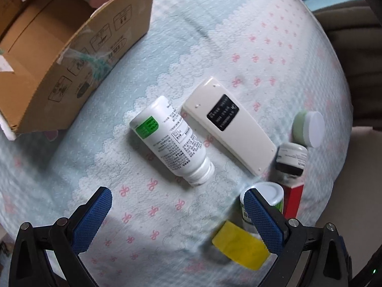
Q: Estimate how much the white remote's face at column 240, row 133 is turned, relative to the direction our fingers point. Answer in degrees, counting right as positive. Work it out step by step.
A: Normal (right, down, forward): x=0.30, y=0.13, z=-0.94
Fingers: x=-0.09, y=-0.24, z=0.97
Result: 12
